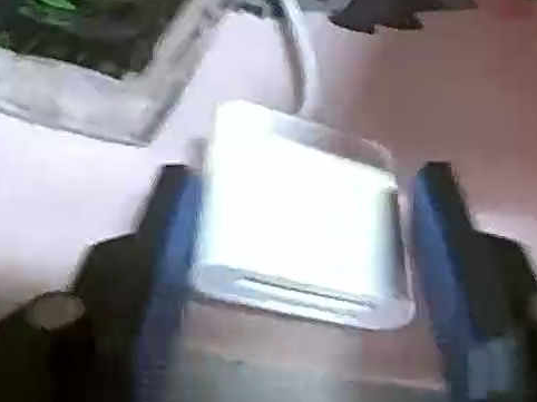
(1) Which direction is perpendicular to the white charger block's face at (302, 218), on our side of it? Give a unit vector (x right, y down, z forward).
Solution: (0.24, -0.59, -0.77)
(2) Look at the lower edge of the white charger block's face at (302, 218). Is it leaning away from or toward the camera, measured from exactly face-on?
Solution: Toward.
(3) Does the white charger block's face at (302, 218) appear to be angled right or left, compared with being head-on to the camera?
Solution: Right.
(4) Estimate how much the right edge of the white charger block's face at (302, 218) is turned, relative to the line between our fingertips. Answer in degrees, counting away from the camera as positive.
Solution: 16
